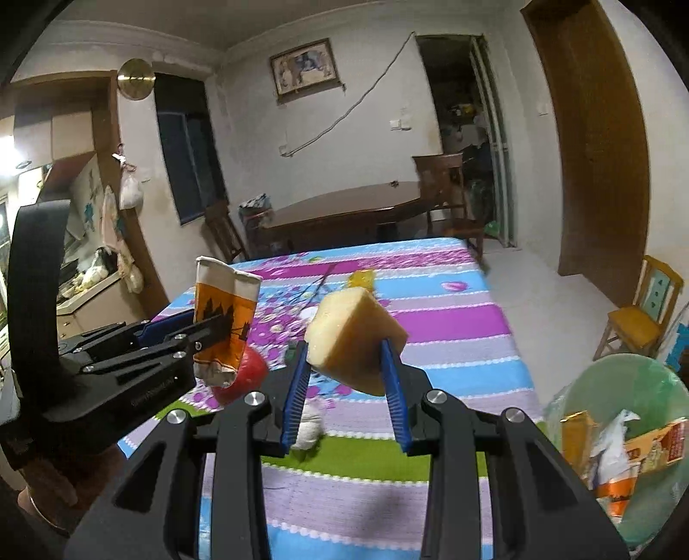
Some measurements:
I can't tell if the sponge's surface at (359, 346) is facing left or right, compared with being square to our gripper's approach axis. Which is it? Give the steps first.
Normal (right, down, forward): (0.53, 0.05, -0.85)
Fingers: (0.01, -0.24, 0.97)
Result: Right
